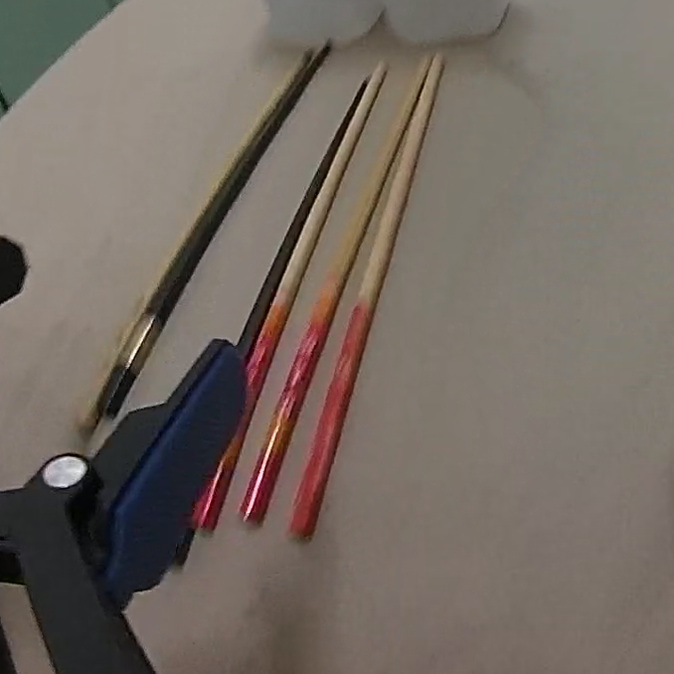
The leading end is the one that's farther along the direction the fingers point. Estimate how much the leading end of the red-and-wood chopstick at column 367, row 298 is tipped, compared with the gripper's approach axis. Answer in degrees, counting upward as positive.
26

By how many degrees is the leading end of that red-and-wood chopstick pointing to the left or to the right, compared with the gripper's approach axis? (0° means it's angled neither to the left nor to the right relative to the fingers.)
8 degrees right

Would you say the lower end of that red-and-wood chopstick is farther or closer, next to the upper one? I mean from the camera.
Closer

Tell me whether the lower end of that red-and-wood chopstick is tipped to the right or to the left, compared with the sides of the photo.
Left

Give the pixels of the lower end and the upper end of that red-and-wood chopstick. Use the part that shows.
column 300, row 538 and column 442, row 58

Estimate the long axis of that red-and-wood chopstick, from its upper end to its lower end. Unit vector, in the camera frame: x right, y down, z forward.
(-0.26, 0.82, -0.50)

